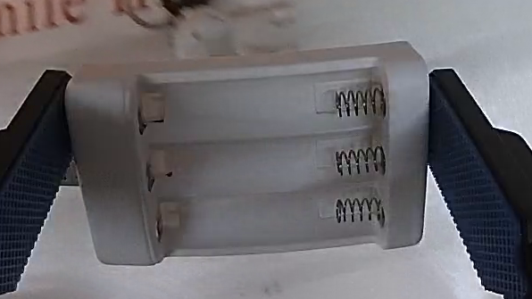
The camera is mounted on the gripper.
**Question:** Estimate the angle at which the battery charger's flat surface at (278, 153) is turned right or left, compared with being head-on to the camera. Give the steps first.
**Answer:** Normal (right, down, forward): [0.01, 0.32, -0.95]
Result: 2 deg right

